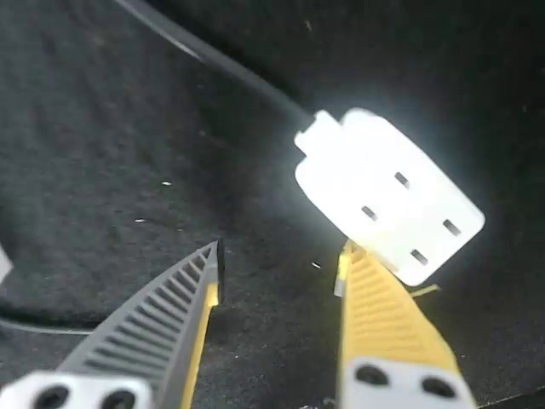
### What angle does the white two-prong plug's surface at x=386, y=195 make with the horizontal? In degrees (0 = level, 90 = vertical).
8 degrees.

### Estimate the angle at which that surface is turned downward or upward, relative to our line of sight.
24 degrees down.

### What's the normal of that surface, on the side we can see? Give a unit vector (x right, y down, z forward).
(-0.07, 0.42, -0.90)

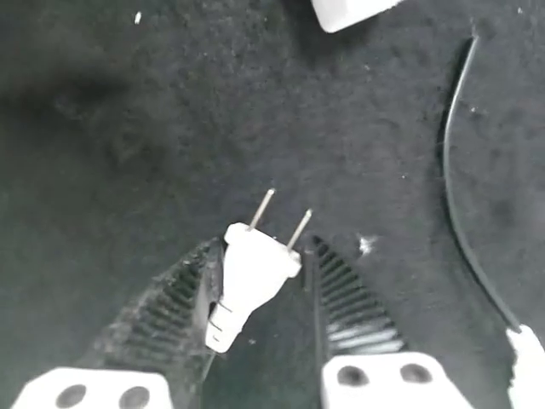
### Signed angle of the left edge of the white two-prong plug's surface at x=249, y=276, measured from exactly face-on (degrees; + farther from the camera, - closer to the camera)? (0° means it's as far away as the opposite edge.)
9

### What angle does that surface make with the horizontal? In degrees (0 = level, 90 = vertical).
27 degrees.

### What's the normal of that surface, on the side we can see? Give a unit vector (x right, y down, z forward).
(-0.10, 0.11, -0.99)

